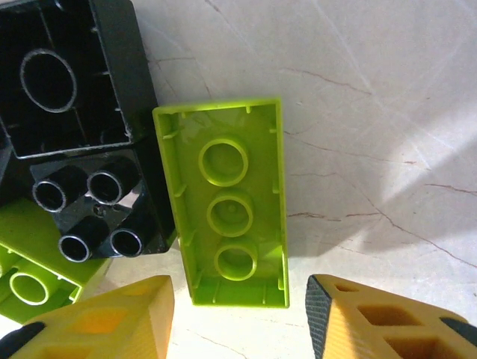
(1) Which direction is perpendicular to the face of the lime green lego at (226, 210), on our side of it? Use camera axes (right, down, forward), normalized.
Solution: [-0.10, 0.39, -0.92]
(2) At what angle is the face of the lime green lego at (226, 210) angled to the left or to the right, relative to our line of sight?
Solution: 9 deg to the left.
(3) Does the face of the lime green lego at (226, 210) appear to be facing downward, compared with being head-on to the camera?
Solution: Yes.
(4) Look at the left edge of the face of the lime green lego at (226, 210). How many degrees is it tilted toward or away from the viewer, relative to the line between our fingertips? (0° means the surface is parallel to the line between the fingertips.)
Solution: 6 deg away from the viewer.
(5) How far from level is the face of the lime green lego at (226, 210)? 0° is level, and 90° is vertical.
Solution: 1 deg.
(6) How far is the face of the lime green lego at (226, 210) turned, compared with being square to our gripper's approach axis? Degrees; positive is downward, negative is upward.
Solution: -3
